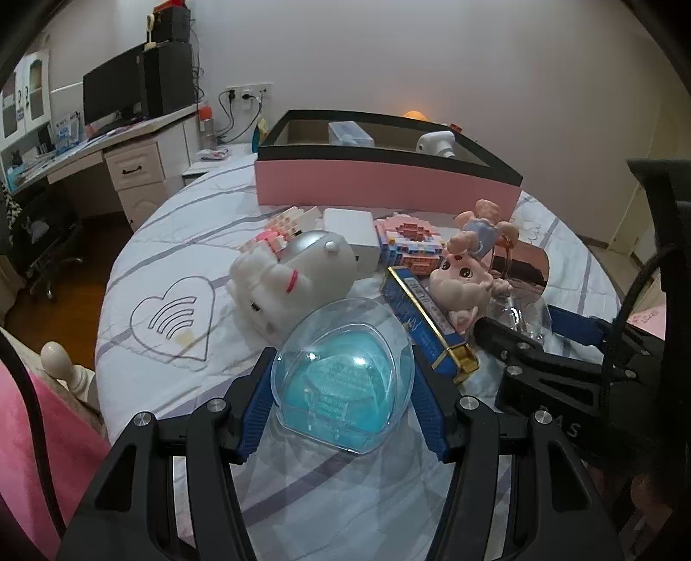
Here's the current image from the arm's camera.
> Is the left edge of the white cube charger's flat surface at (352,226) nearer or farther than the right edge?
Nearer
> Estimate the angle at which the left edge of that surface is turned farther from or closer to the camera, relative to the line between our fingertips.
Closer by 4 deg
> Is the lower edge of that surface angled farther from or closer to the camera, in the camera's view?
Closer
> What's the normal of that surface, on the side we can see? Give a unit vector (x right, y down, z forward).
[0.10, -0.72, -0.68]
